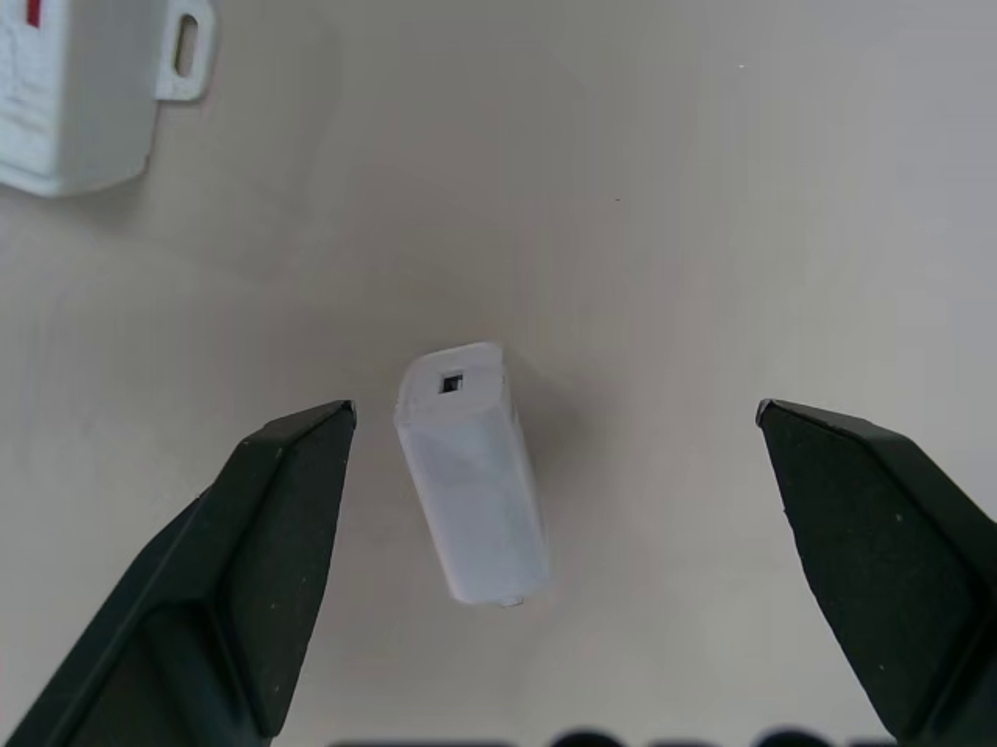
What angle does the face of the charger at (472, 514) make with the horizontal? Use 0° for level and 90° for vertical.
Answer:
3°
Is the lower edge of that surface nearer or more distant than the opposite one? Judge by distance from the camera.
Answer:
more distant
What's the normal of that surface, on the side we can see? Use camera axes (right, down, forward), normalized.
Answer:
(0.04, 0.39, -0.92)
